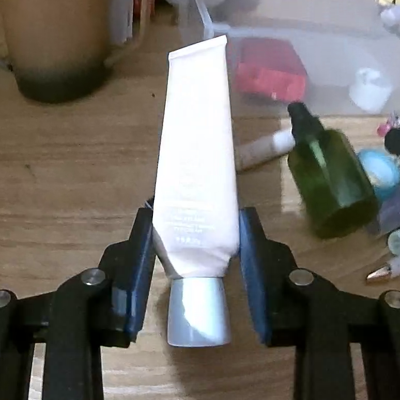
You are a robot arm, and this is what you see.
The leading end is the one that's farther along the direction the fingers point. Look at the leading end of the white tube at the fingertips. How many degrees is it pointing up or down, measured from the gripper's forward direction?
up by 36°
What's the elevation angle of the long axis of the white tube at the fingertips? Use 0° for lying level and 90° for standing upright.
8°
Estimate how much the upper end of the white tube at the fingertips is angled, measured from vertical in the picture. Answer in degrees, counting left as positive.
-1
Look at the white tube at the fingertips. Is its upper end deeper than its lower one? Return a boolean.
true
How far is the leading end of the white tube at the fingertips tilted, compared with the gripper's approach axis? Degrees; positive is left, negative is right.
0
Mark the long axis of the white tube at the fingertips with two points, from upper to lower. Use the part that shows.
x=197, y=36 and x=194, y=346
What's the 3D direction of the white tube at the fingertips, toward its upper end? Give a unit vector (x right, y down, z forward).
x=0.00, y=-0.89, z=0.46
